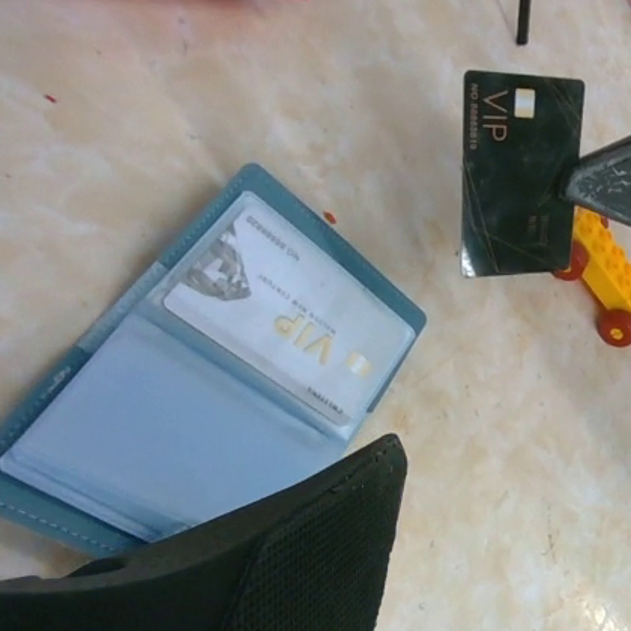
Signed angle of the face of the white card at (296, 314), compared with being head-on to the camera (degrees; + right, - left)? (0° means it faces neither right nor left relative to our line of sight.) 23
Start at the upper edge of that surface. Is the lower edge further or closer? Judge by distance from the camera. closer
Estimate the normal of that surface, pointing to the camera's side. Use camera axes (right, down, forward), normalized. [0.41, -0.16, -0.90]
